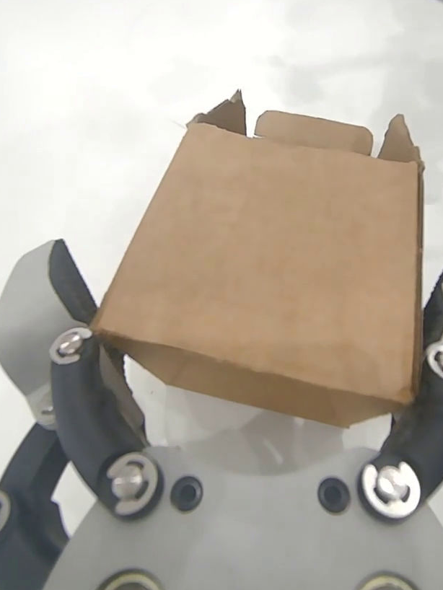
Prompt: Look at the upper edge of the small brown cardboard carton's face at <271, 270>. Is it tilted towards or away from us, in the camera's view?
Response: away

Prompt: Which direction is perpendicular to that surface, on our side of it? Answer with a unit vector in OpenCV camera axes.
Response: [-0.09, -0.42, -0.90]

